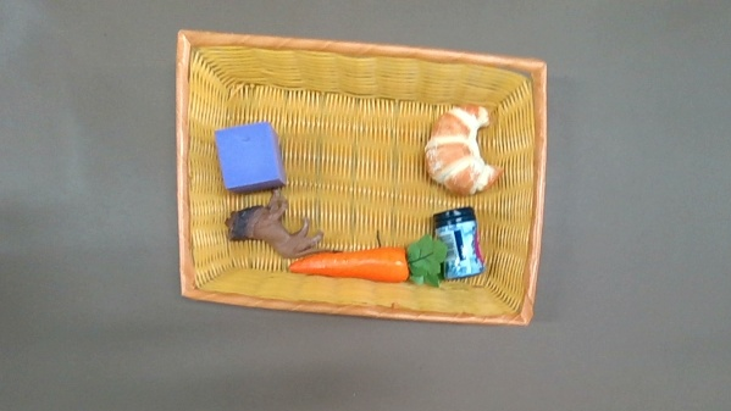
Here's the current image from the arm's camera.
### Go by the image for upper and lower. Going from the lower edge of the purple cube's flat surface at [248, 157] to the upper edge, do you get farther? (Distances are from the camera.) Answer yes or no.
yes

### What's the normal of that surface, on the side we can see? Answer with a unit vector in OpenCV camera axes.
x=0.04, y=-0.10, z=-0.99

